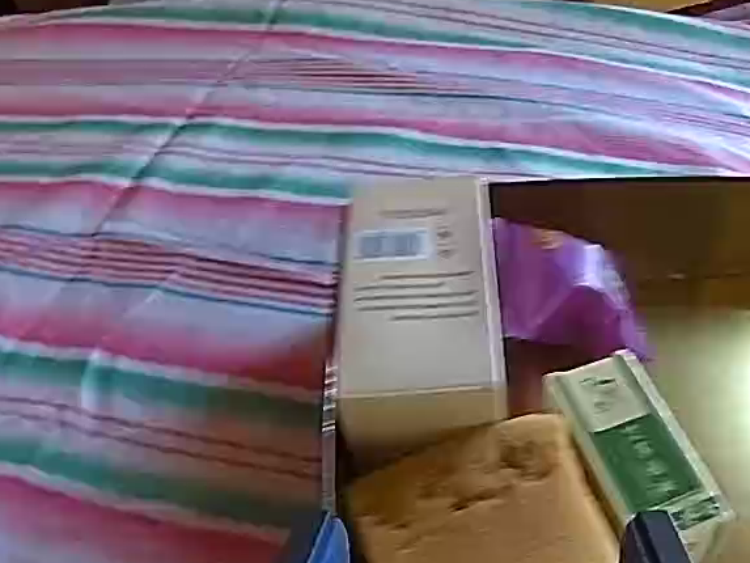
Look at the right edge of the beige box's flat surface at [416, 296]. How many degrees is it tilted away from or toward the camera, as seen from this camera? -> toward by 8 degrees
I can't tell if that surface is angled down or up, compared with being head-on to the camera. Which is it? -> up
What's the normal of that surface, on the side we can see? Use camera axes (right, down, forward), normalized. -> x=-0.14, y=-0.69, z=-0.71
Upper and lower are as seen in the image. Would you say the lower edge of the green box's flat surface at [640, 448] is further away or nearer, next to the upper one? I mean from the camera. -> nearer
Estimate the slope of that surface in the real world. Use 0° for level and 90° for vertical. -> 4 degrees
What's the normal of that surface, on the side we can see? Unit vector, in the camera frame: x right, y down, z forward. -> x=-0.10, y=-0.70, z=-0.71
